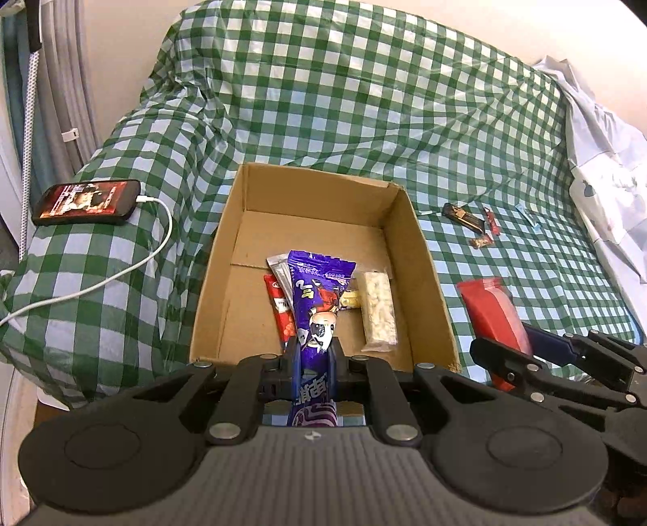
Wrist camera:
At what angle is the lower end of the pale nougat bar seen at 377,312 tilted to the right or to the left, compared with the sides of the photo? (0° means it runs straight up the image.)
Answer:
9° right
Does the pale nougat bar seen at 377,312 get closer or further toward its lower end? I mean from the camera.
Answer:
closer
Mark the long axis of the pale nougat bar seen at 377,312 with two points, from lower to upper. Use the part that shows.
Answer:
384,358 and 370,267
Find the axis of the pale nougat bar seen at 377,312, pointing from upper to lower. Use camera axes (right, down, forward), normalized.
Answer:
(0.07, 0.84, -0.54)
